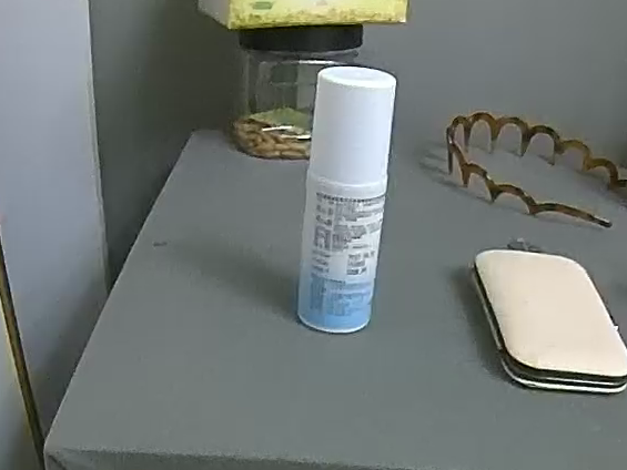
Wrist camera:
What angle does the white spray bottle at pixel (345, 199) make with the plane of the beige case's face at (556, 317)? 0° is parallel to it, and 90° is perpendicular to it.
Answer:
90 deg
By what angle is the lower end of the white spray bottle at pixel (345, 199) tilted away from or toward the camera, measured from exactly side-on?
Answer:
27 deg away from the camera
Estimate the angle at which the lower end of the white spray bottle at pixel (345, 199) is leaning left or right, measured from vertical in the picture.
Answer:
6 deg left
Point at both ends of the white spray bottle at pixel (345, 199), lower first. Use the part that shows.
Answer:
(332, 334) and (358, 66)
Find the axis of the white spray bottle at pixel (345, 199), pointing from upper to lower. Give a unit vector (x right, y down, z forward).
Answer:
[-0.06, 0.88, 0.48]
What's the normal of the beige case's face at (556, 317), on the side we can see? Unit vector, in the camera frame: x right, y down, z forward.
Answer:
[0.06, -0.87, -0.48]
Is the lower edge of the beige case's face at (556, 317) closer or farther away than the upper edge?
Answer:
Closer
